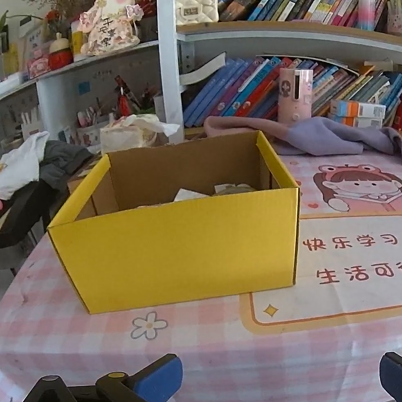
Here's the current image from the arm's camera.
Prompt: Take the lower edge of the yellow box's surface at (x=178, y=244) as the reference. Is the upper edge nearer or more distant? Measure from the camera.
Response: Nearer

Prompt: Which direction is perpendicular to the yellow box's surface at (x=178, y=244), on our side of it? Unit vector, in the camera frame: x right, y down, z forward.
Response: x=0.01, y=0.46, z=-0.89

